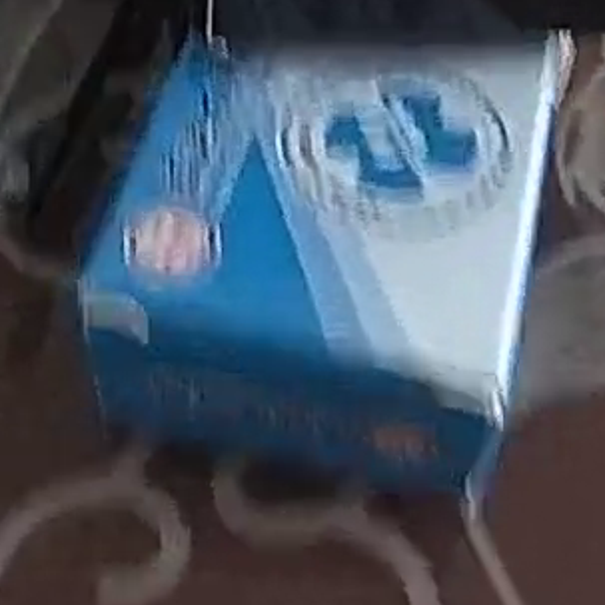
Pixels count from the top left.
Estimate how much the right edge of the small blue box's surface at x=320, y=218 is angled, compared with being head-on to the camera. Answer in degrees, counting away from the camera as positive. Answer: 5
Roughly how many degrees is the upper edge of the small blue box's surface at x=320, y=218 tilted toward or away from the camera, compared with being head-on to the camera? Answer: Away by 40 deg.
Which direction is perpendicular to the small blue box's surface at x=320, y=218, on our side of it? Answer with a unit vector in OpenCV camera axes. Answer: (0.05, -0.59, -0.81)
